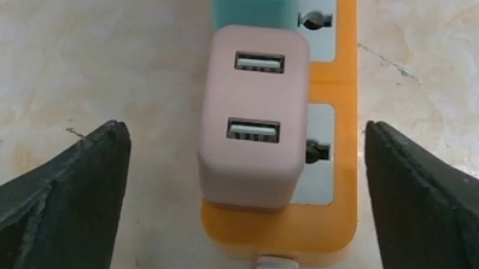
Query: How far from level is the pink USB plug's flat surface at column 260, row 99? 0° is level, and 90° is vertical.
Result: 6 deg.
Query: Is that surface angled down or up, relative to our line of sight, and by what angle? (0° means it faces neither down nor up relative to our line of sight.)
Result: 21 deg up.
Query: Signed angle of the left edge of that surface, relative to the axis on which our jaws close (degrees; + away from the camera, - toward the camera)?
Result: 1
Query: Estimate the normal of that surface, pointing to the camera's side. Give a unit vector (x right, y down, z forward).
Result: x=-0.02, y=-0.30, z=-0.95
